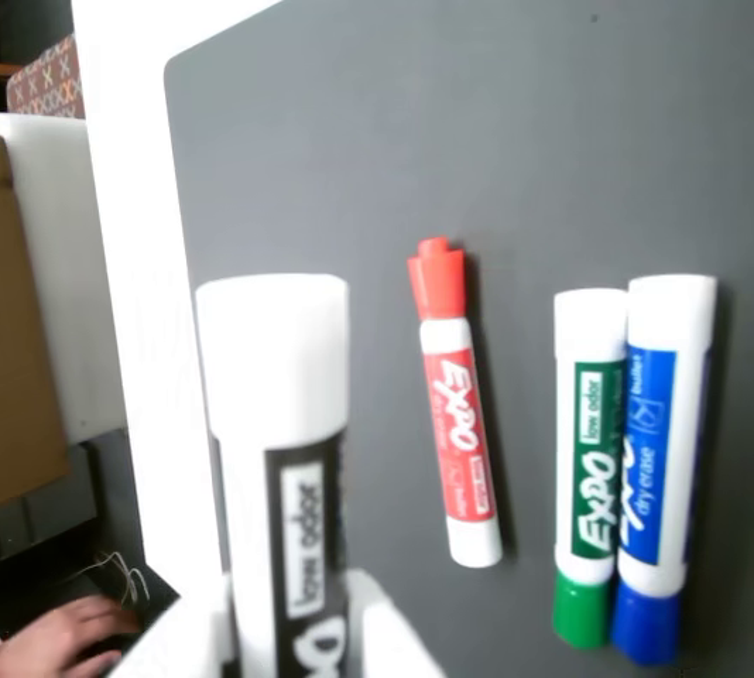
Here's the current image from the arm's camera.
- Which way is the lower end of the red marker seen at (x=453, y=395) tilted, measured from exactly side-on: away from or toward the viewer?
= Away.
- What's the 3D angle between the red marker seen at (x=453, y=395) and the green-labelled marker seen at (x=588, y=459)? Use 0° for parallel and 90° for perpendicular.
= 8°.
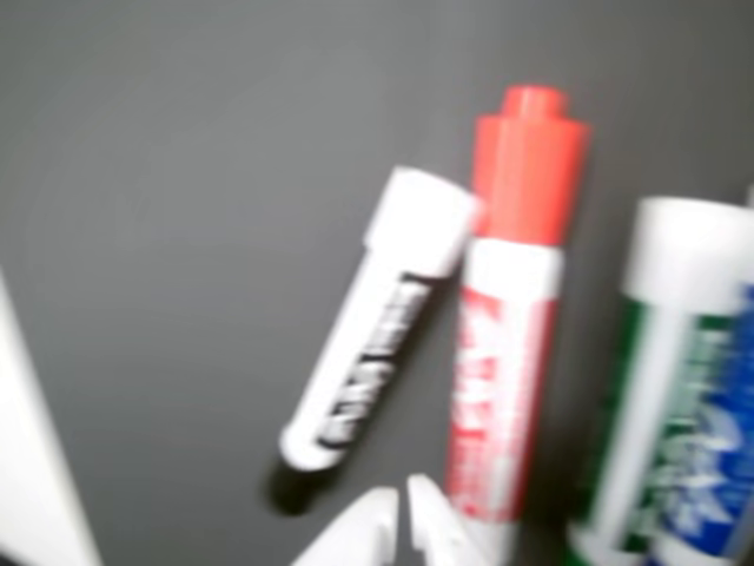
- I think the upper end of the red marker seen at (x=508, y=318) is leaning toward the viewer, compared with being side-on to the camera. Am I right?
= Yes.
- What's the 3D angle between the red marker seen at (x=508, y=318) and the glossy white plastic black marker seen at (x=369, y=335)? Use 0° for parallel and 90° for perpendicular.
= 22°.
